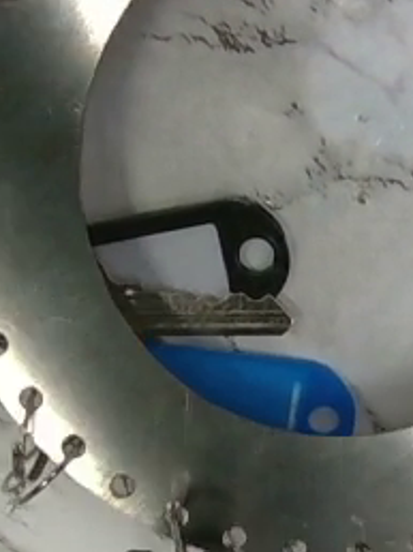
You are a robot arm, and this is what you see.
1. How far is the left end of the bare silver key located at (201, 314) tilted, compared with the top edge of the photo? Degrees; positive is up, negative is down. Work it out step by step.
Ends: left (111, 312); right (290, 317)
Result: 2
